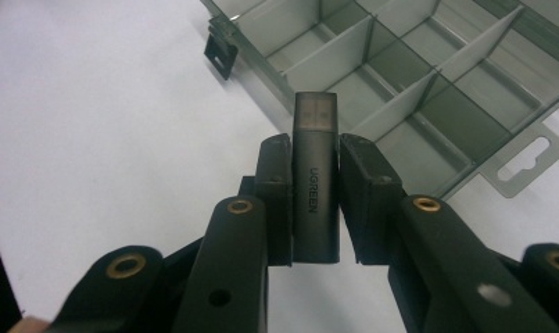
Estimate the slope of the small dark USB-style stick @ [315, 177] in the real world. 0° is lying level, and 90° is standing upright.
4 deg.
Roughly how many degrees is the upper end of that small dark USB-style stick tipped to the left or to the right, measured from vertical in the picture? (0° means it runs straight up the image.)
1 deg left.
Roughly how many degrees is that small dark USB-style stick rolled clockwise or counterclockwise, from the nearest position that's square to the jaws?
0 deg.
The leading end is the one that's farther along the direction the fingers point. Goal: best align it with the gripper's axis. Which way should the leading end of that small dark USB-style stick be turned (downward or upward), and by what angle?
Turn it 56 deg down.
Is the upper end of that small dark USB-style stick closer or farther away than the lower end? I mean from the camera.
Farther away.
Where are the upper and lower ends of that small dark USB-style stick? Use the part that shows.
[314, 93] and [317, 262]
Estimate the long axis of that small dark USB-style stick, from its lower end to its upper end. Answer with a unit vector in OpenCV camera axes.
[0.01, -0.96, 0.27]
